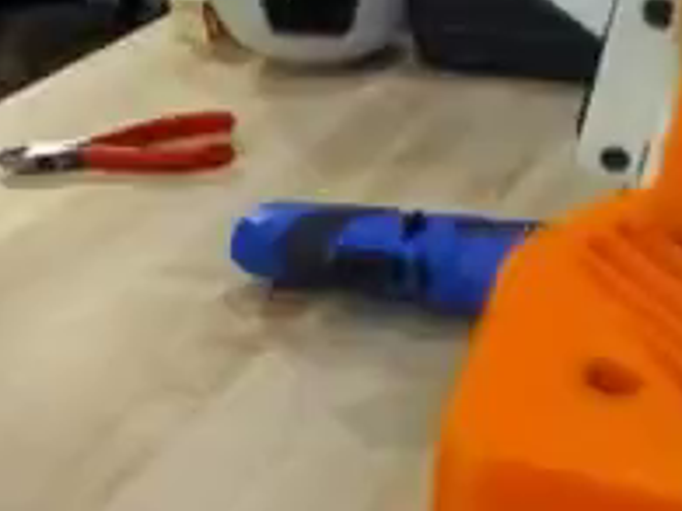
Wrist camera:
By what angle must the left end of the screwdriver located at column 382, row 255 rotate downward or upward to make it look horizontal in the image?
Turn it down by 7 degrees
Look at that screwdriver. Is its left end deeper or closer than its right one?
Deeper
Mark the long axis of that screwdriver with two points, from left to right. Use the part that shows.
column 229, row 236 and column 528, row 273
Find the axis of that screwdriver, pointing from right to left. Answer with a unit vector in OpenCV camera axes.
[-0.83, -0.09, 0.54]
